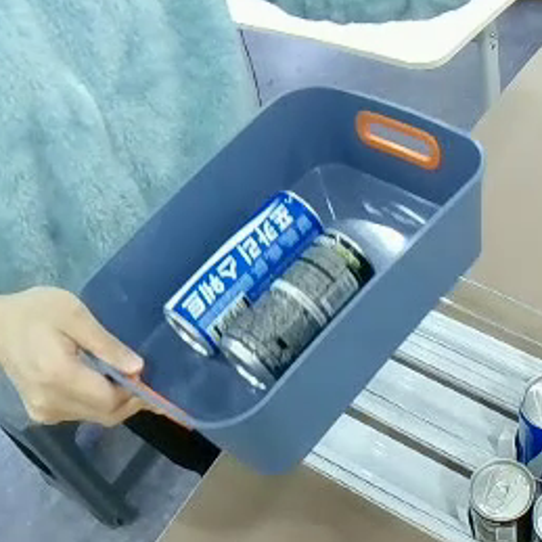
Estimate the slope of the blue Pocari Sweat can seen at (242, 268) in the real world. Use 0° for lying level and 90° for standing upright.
1 degree
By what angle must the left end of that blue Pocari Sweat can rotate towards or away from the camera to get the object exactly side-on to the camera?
Turn it away from the camera by 14 degrees
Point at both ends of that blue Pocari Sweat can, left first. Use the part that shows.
(176, 331) and (310, 207)
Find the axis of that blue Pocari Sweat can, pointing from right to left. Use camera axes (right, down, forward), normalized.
x=-0.71, y=0.66, z=-0.26
